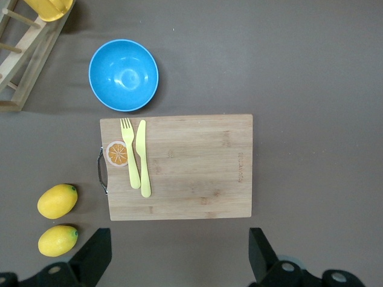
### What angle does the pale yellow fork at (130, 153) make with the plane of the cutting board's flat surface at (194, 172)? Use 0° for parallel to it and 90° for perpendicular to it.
2°

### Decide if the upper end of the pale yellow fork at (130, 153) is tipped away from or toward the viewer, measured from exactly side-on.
toward

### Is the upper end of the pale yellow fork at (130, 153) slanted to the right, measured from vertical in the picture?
no

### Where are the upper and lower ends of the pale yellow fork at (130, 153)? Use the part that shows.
(125, 118) and (135, 189)

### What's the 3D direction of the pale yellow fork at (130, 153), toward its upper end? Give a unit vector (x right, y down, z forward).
(-0.10, -0.98, -0.14)

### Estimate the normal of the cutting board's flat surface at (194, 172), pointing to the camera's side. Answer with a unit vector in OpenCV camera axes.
(-0.02, 0.17, -0.98)

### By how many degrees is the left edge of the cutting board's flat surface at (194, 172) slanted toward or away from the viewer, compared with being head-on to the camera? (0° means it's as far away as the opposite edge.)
0°

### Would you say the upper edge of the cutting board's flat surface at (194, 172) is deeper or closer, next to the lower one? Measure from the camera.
closer

